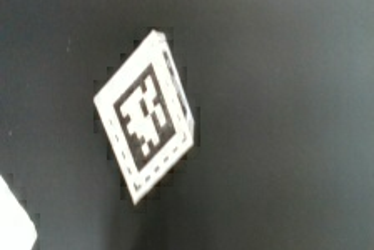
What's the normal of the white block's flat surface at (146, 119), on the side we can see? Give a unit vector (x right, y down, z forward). [-0.04, 0.14, -0.99]
